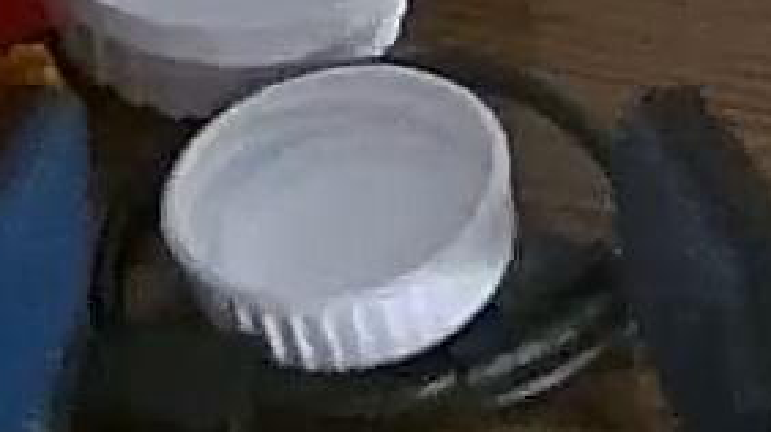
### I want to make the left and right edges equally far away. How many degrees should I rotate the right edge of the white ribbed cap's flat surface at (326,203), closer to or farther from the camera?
Turn it 10° farther from the camera

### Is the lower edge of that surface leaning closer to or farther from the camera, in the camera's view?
Closer to the camera

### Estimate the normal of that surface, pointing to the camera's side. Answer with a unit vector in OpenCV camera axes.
[-0.12, -0.62, -0.78]

